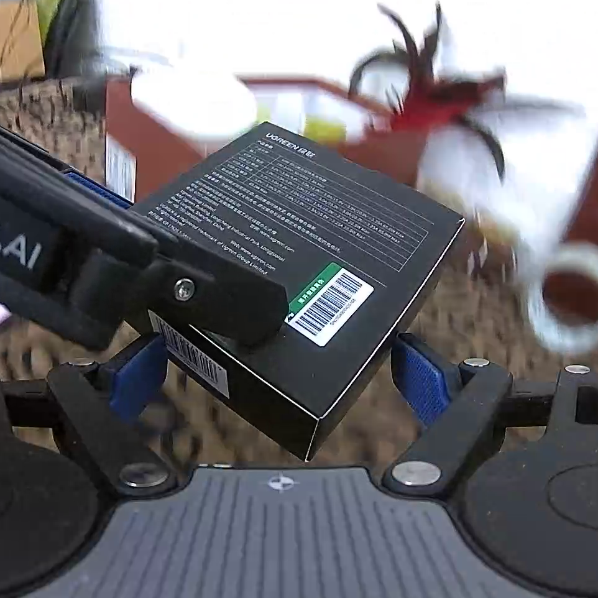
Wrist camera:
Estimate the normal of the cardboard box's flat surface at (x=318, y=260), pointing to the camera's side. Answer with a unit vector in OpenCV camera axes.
x=0.08, y=-0.55, z=-0.83
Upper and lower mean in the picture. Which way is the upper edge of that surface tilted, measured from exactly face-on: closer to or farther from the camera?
Farther from the camera.
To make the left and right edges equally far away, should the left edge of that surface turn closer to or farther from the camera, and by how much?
Turn it farther from the camera by 8°.
